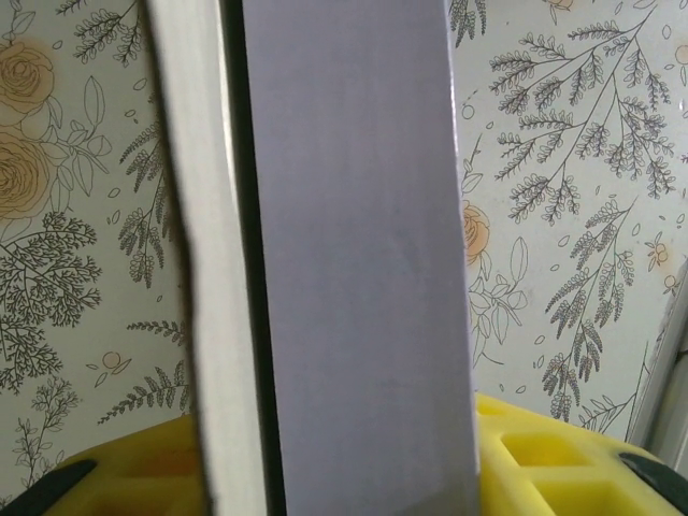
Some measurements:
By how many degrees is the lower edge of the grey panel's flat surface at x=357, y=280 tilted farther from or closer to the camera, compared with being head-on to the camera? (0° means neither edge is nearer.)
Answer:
5 degrees farther
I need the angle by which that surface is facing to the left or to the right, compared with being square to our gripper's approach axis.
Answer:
2 degrees right
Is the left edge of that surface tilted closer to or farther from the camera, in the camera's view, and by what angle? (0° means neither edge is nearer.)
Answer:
3 degrees closer
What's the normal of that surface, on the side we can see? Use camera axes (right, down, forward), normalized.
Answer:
x=0.01, y=0.04, z=-1.00
